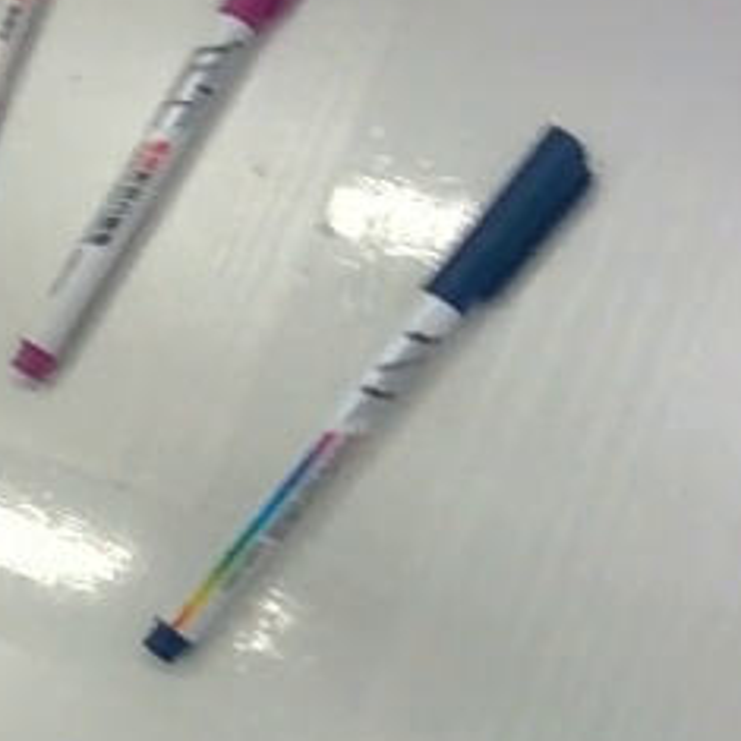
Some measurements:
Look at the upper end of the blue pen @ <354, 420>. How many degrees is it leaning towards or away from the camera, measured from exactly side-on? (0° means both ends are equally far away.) Away by 6°
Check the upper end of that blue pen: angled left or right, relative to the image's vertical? Right
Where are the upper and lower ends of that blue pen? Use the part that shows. <583, 143> and <157, 658>
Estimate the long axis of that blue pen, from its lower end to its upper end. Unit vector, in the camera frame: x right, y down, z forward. (0.60, -0.79, 0.14)
